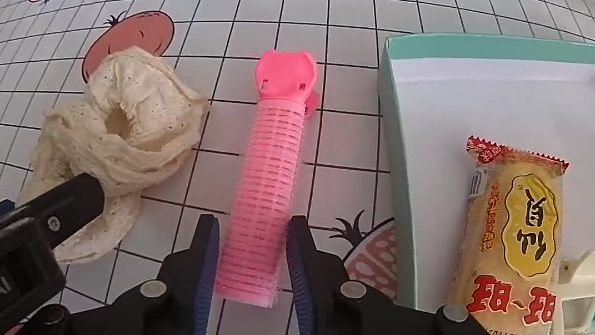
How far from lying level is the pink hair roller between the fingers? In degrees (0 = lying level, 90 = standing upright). 2 degrees.
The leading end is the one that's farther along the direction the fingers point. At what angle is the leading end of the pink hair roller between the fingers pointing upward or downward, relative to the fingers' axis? Up by 54 degrees.
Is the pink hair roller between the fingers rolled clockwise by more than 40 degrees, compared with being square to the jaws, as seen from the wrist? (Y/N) N
